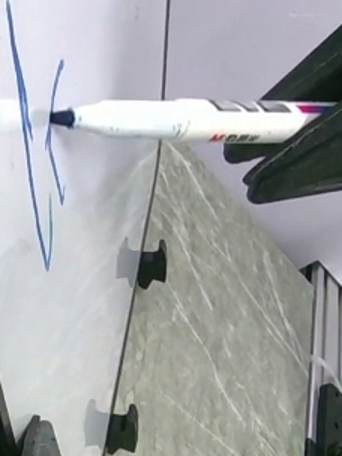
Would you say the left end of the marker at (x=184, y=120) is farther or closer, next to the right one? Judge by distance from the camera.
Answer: closer
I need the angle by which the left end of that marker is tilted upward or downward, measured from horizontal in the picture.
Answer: 1° up
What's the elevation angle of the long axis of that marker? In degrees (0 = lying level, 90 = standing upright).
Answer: 21°
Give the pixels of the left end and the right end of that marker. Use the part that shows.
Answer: (x=50, y=118) and (x=330, y=123)
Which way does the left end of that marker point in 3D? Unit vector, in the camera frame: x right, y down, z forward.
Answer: [-0.82, 0.03, -0.57]
